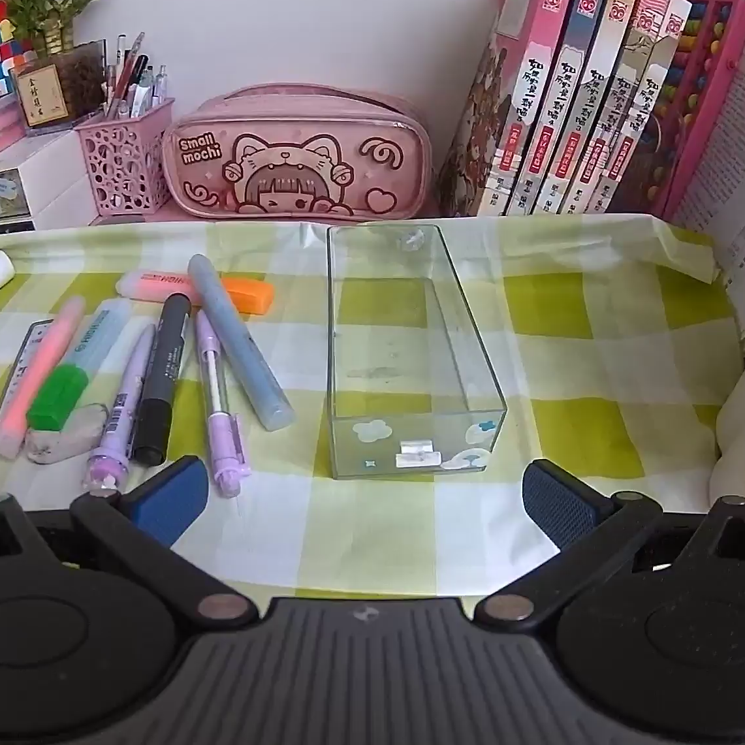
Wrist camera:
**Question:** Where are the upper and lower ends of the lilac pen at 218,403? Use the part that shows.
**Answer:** 203,309 and 237,496

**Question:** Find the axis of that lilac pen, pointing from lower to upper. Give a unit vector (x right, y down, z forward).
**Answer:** x=-0.35, y=-0.67, z=0.66

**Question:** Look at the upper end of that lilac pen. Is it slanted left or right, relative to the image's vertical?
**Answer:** Left

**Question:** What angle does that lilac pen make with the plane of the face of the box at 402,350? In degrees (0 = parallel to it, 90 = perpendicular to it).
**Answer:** 0 deg

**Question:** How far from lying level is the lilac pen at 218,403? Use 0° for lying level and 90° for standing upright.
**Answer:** 0 deg

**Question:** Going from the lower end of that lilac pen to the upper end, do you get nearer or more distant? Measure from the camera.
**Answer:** More distant

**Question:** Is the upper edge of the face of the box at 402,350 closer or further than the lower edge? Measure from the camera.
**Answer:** Further

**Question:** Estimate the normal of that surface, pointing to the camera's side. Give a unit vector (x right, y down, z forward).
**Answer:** x=0.01, y=-0.71, z=-0.70

